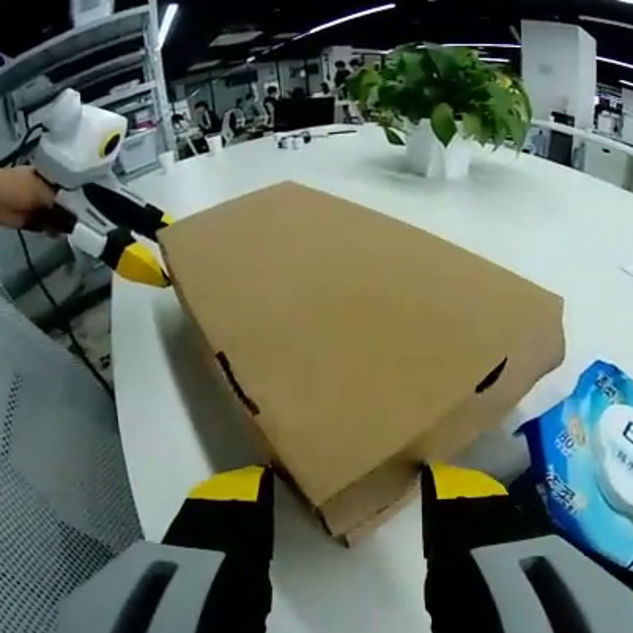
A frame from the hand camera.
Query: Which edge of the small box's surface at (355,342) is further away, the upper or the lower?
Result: upper
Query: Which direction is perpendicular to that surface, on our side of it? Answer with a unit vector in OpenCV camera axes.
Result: [-0.14, -0.77, -0.62]
